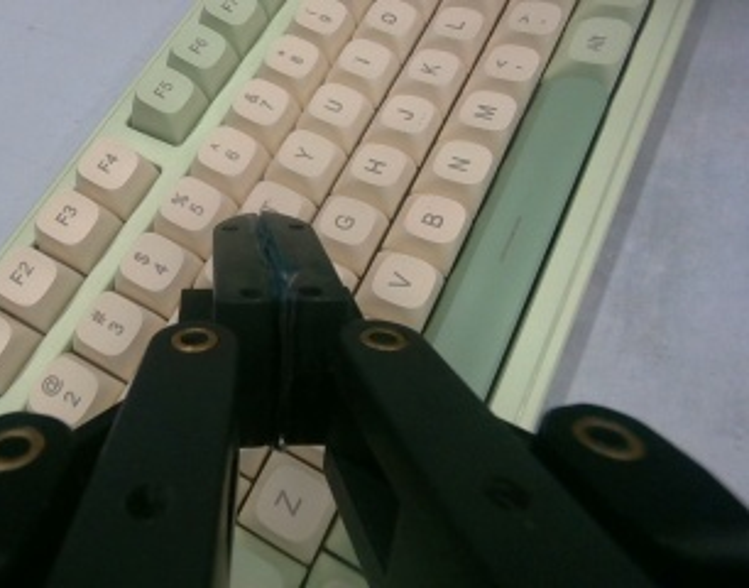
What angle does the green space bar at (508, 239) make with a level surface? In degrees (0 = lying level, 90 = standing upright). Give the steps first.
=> Ends: upper (578, 76); lower (447, 381)
Axis, lower to upper (right, down, forward): (0.40, -0.82, 0.41)
Up: (0.07, -0.42, -0.90)
Result: 0°.
